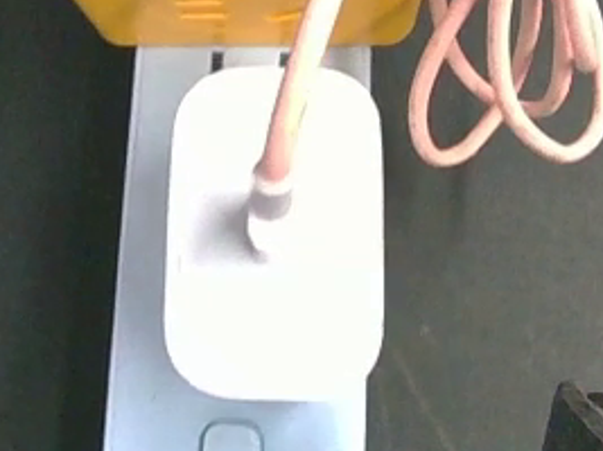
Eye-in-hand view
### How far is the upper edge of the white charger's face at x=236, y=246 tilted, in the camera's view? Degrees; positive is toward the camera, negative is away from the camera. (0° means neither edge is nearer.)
-8

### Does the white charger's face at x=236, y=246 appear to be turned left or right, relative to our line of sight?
Left

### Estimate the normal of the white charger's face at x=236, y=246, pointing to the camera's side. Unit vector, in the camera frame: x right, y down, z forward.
(-0.11, -0.15, -0.98)

